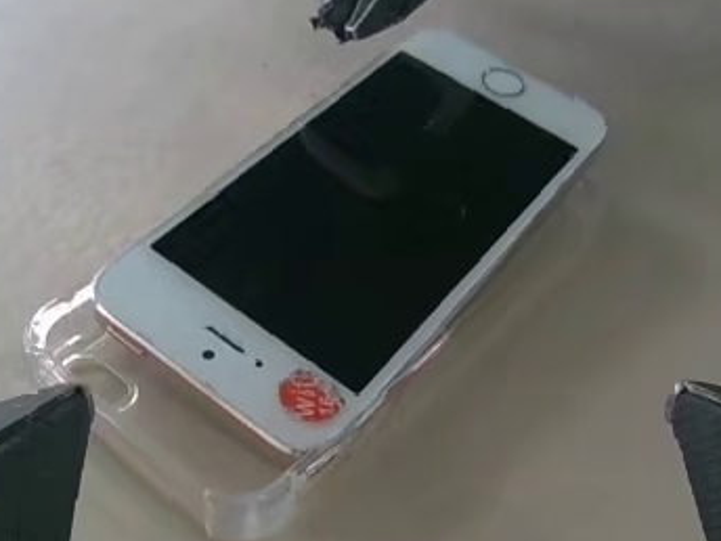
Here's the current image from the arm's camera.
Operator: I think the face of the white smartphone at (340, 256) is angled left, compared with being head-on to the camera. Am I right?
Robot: No
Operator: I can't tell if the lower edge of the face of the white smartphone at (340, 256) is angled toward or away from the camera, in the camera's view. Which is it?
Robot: Toward
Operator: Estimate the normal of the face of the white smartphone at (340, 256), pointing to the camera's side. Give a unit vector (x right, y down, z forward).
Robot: x=0.16, y=-0.63, z=-0.76
